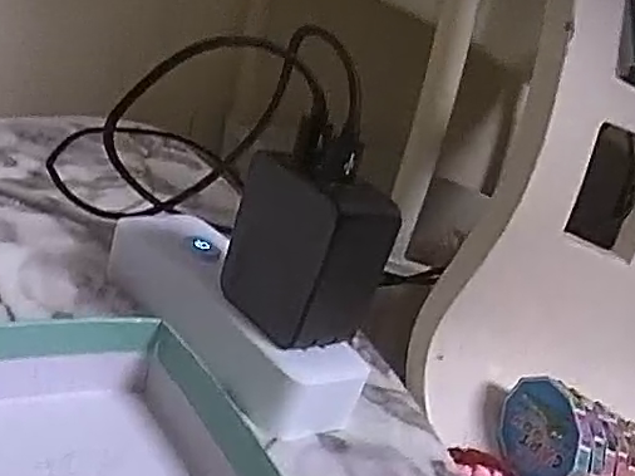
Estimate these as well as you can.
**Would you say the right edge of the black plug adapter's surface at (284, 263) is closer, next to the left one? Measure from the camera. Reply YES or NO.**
YES

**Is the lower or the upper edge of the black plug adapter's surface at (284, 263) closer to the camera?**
Upper.

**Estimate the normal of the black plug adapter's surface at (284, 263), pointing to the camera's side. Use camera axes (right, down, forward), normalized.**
x=-0.62, y=0.09, z=-0.78

